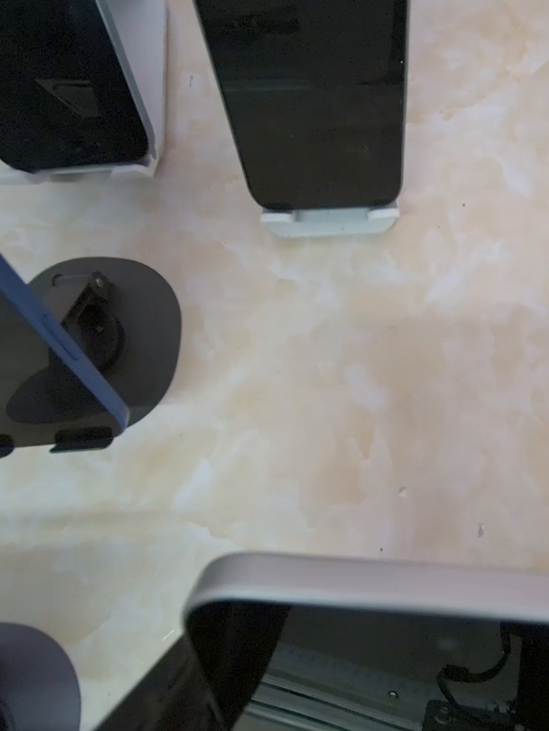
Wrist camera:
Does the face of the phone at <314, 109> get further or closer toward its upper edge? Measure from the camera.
Closer

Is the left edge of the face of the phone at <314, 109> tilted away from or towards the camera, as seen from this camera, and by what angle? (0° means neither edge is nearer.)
Away from the camera by 2°

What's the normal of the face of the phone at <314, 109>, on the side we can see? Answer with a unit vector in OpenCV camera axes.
(-0.05, 0.84, -0.54)

